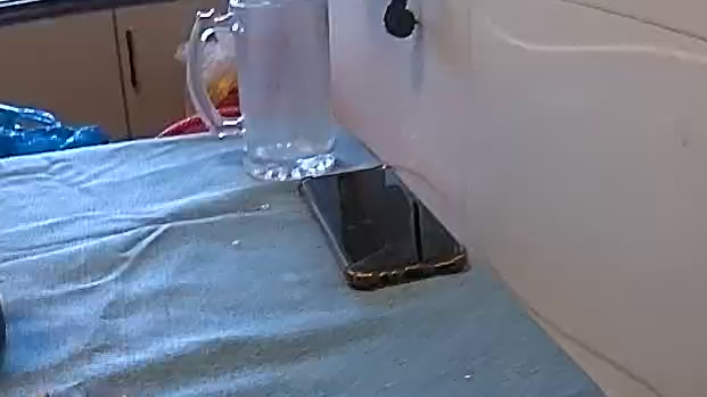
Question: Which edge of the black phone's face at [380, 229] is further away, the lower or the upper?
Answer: the upper edge

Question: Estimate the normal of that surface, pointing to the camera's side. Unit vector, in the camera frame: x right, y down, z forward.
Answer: [-0.06, -0.90, -0.43]

